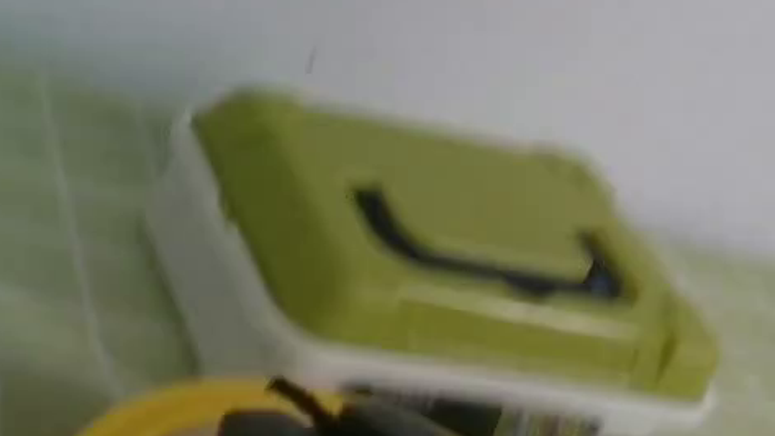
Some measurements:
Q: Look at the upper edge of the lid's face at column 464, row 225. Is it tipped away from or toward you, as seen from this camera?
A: away
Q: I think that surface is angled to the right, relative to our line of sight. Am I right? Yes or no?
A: yes
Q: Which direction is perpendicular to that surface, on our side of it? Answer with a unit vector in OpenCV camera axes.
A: x=0.52, y=-0.70, z=-0.49
